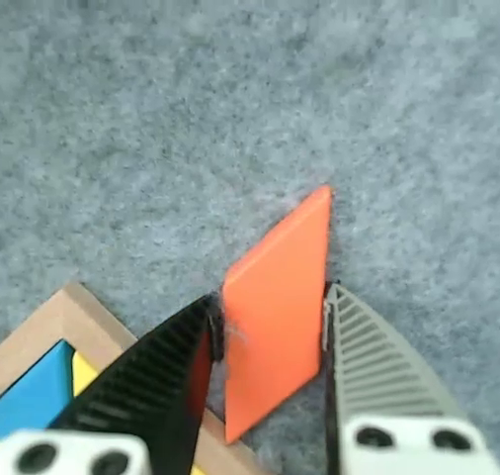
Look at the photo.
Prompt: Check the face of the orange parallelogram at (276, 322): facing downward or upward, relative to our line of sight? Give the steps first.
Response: Normal (right, down, forward): (-0.06, 0.25, -0.97)
Result: downward

